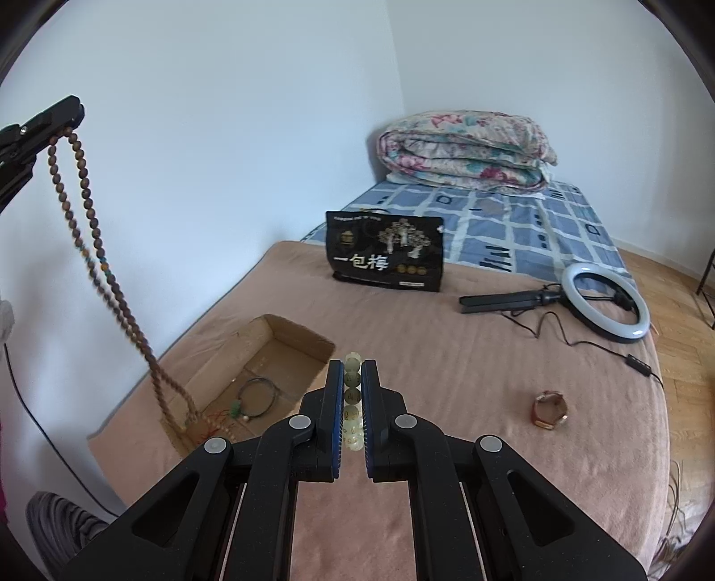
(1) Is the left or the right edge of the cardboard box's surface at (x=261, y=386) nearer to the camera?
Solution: the right edge
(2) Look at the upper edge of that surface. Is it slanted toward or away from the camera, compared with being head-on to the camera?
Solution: away from the camera
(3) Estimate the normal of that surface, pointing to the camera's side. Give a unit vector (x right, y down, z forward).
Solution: [-0.14, -0.77, -0.63]
